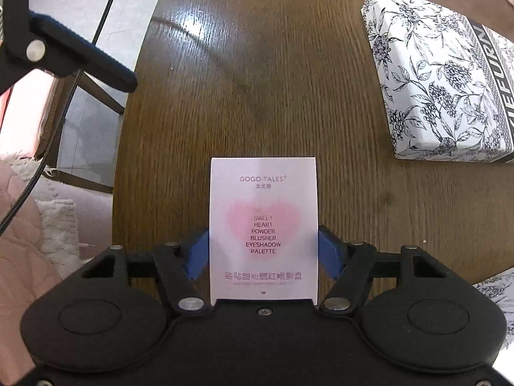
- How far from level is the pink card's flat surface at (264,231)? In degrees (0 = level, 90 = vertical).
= 3°
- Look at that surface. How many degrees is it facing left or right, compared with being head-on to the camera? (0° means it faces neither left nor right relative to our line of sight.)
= 2° right
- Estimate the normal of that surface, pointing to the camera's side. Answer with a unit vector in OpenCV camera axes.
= x=0.00, y=-0.13, z=-0.99
